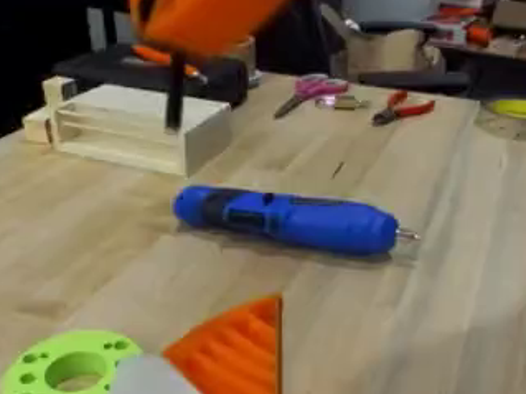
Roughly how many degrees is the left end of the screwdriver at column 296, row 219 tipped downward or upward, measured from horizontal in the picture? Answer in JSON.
{"direction": "up", "degrees": 8}
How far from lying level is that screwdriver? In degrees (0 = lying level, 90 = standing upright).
2 deg
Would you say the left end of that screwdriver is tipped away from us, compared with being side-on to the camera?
yes
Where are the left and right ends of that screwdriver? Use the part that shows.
column 174, row 201 and column 419, row 237
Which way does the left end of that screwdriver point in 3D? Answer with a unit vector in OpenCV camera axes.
[-0.94, -0.13, 0.32]
